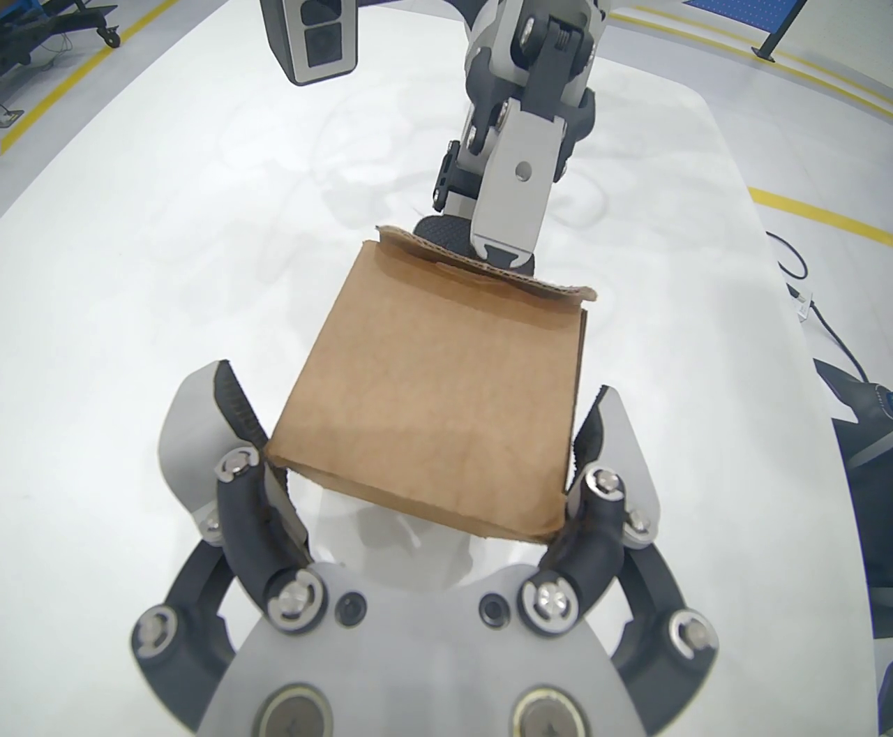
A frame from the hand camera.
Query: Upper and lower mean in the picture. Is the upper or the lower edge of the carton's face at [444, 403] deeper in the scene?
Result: Upper.
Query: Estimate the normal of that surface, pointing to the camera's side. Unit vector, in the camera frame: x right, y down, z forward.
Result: x=0.16, y=-0.44, z=-0.88
